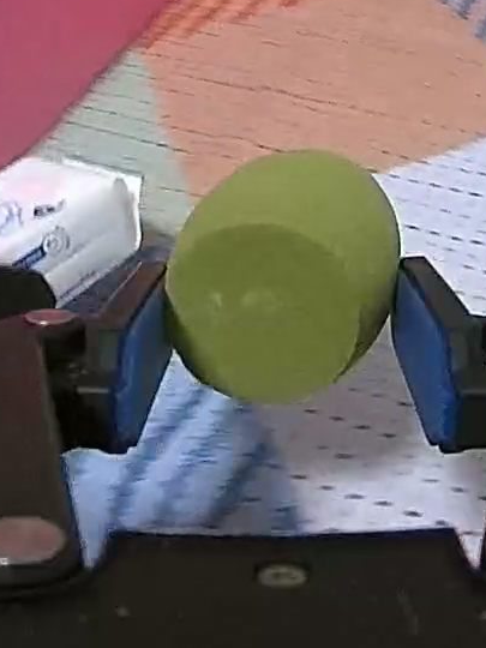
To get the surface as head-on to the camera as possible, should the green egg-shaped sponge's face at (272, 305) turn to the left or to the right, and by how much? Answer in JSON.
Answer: {"turn": "right", "degrees": 11}
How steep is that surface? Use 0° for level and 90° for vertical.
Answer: 60 degrees
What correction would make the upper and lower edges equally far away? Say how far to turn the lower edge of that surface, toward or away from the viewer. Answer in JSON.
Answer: {"turn": "toward", "degrees": 18}
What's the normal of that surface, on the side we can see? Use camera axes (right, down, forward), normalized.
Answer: (-0.22, 0.31, -0.92)
